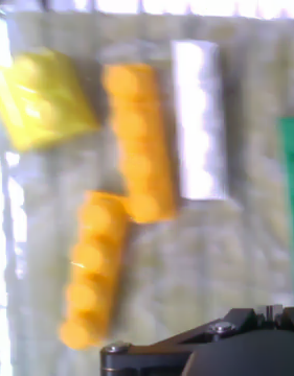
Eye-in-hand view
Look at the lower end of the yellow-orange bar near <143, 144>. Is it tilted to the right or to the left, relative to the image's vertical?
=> right
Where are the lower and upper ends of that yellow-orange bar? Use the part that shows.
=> <157, 221> and <127, 63>
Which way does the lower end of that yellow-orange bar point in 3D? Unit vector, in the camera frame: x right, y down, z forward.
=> x=0.18, y=0.98, z=0.08
